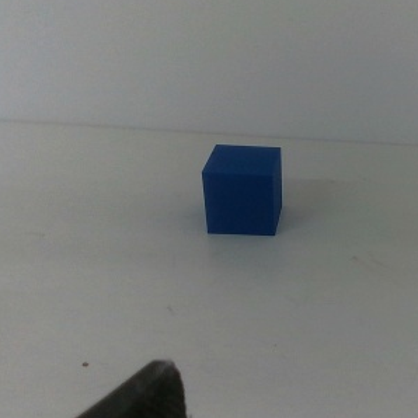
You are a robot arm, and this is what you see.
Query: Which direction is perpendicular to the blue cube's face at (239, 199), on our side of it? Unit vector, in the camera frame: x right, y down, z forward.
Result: (-0.16, 0.53, -0.83)
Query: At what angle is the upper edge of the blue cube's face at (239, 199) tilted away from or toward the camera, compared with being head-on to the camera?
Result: toward by 31°
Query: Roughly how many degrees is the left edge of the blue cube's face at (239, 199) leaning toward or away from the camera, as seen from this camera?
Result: away by 8°
